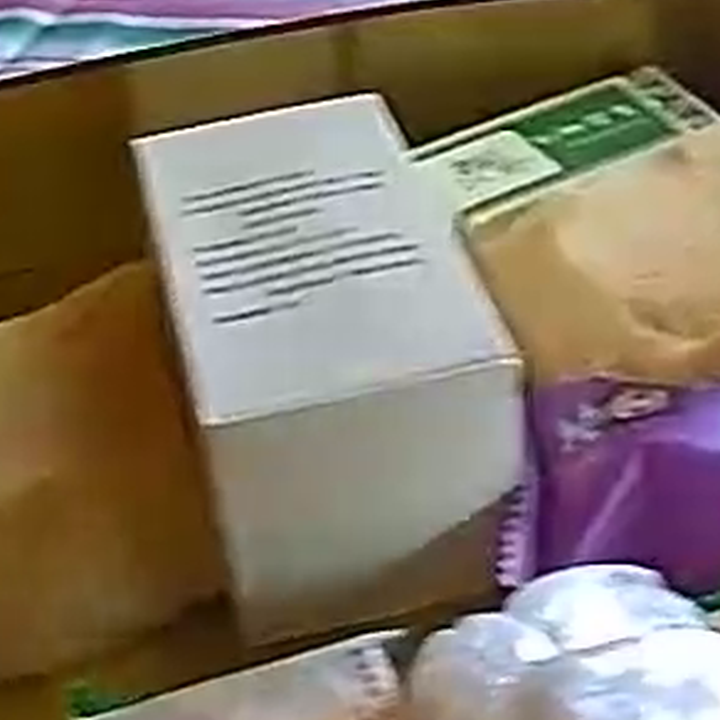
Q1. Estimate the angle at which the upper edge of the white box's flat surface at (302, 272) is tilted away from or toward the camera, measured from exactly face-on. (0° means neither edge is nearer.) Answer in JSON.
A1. {"direction": "away", "degrees": 56}

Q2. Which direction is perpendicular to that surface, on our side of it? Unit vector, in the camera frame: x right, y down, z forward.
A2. x=-0.09, y=-0.79, z=-0.61

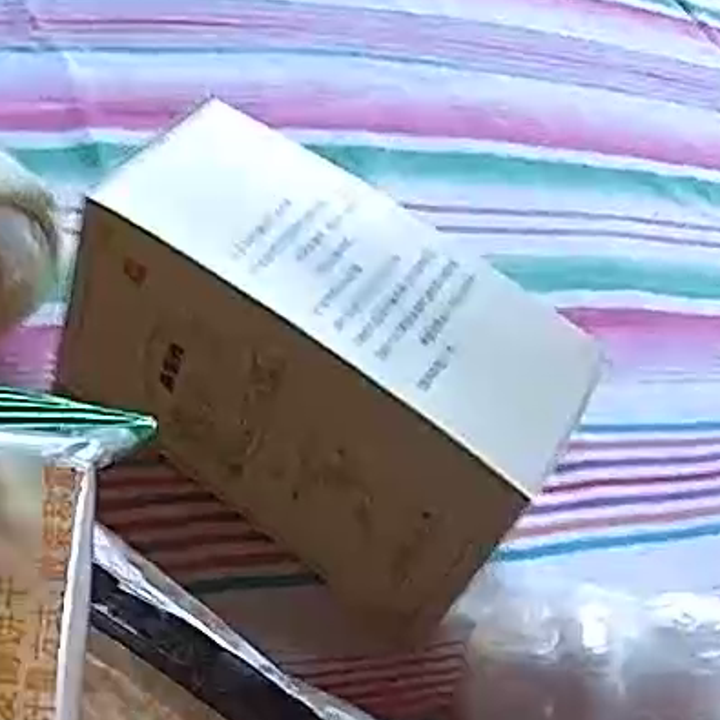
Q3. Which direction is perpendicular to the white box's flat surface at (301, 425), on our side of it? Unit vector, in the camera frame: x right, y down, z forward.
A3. x=-0.44, y=0.47, z=-0.77

